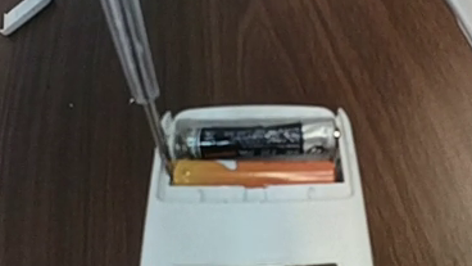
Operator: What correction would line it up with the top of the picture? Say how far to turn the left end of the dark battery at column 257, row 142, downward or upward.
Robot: turn it upward by 3°
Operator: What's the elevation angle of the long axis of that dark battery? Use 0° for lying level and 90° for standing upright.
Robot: 15°
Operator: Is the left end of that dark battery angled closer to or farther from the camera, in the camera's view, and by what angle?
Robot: farther from the camera by 3°
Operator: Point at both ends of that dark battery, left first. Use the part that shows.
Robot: column 174, row 145 and column 339, row 137
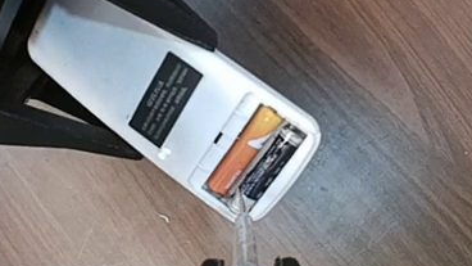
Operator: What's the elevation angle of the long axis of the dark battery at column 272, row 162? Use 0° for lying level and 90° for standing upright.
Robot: 22°
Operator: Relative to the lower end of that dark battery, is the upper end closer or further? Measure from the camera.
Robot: closer
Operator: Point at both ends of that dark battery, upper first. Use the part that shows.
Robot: column 297, row 128 and column 246, row 197
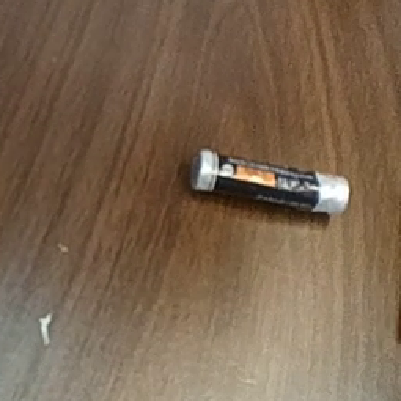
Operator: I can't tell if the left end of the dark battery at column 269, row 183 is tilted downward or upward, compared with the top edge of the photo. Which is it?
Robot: upward
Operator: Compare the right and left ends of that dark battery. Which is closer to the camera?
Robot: the left end
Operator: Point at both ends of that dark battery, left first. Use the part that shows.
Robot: column 191, row 169 and column 348, row 199
